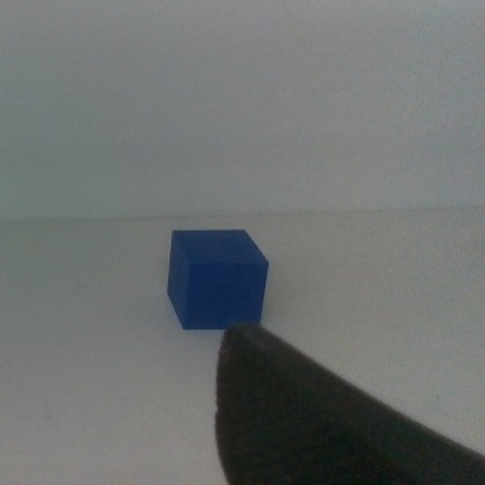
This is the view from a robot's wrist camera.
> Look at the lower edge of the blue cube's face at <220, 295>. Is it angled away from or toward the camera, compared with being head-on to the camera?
away from the camera
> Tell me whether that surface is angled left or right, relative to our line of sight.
right
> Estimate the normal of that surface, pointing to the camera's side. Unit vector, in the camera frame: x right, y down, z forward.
[0.30, 0.46, -0.84]
